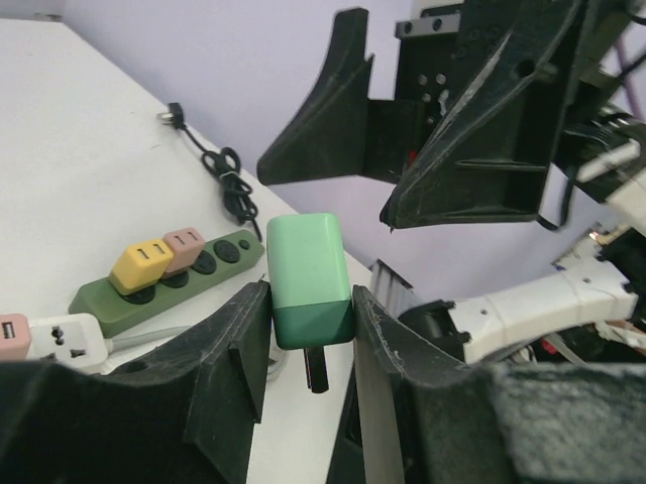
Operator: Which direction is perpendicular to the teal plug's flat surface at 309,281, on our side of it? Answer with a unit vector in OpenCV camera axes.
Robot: [0.07, -0.28, -0.96]
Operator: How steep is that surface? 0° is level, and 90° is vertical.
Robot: 47°
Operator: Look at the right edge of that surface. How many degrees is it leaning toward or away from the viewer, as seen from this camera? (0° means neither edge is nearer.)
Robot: 2° away from the viewer
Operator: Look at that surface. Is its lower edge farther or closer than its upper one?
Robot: Closer
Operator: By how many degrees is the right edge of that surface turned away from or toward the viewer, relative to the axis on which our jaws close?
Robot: 5° away from the viewer
